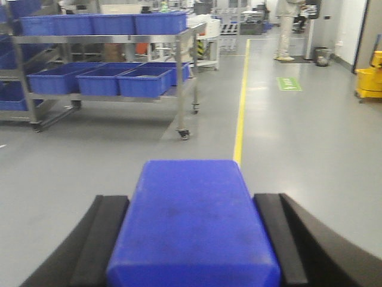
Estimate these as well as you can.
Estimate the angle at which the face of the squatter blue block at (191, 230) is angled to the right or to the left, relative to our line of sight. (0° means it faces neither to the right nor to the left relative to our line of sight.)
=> left by 2 degrees
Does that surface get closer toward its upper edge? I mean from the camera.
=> no
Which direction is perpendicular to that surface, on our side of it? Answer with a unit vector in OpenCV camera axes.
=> (-0.02, -0.92, -0.40)
